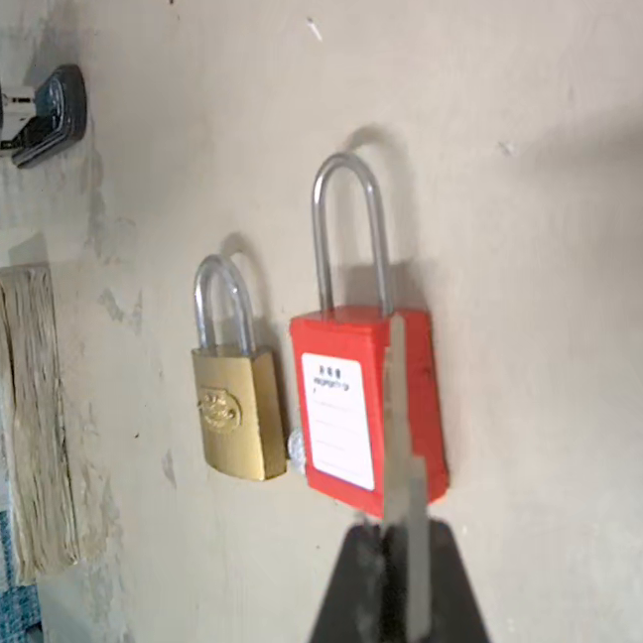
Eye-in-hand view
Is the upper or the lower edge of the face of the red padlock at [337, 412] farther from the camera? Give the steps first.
Normal (right, down, forward): (-0.82, 0.18, -0.55)
Result: lower

